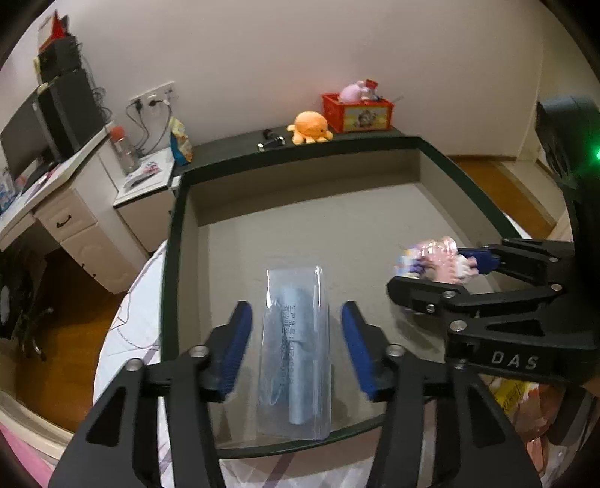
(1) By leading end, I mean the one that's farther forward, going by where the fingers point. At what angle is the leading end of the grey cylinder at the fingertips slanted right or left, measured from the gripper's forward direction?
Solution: Left by 3°
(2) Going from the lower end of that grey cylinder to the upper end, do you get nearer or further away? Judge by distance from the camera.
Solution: Further away
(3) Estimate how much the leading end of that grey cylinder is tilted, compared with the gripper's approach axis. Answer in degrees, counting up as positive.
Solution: 35
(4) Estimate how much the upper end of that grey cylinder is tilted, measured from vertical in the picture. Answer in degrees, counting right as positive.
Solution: -3
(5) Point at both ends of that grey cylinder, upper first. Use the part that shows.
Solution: 295,286 and 303,424
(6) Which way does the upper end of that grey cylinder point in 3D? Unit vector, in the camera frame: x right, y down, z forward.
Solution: [-0.06, -0.76, 0.65]
